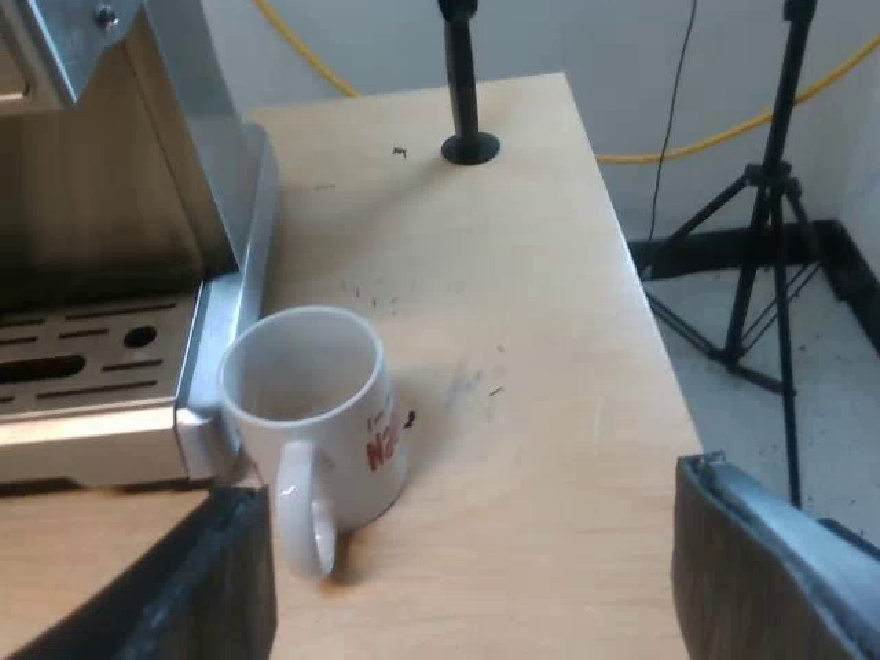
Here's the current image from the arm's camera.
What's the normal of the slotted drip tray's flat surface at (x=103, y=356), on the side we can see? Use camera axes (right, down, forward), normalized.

x=-0.09, y=-0.72, z=-0.68

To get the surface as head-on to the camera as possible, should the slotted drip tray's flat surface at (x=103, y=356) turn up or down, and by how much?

turn it 48° down

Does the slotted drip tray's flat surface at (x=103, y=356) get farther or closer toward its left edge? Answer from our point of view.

farther

